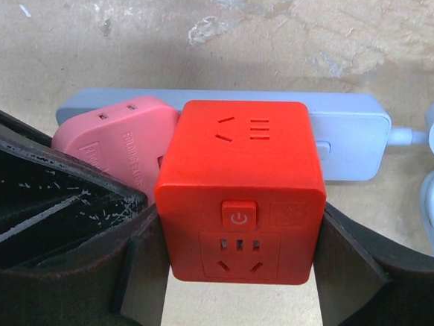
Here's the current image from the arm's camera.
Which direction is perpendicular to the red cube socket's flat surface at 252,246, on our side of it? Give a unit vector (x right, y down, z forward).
x=-0.10, y=0.59, z=-0.80

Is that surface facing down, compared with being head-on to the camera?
Yes

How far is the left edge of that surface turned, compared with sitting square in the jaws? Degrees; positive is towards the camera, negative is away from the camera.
-2

